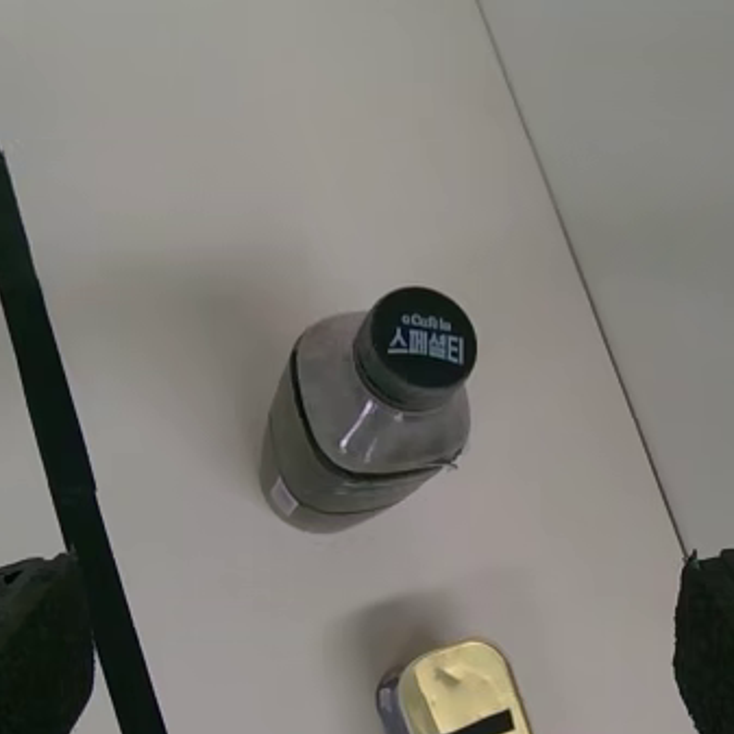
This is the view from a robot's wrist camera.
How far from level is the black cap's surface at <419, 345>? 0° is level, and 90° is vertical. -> 1°
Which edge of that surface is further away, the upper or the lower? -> upper
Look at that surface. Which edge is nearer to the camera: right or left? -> left
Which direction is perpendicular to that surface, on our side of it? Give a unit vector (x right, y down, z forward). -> [0.27, -0.38, -0.88]
